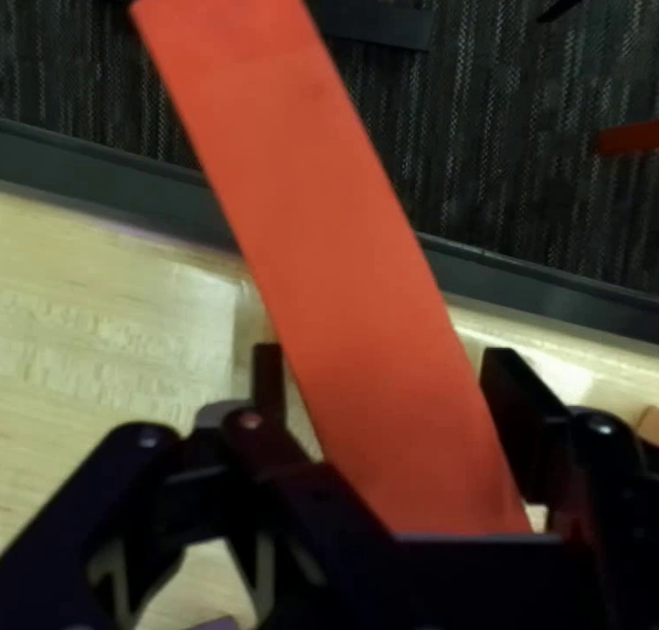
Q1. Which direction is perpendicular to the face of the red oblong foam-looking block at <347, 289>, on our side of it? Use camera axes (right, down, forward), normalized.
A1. (0.11, -0.05, -0.99)

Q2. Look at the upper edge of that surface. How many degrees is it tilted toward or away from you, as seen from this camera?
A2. 5° away from me

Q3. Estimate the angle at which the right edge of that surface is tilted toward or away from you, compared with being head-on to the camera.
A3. 8° away from me

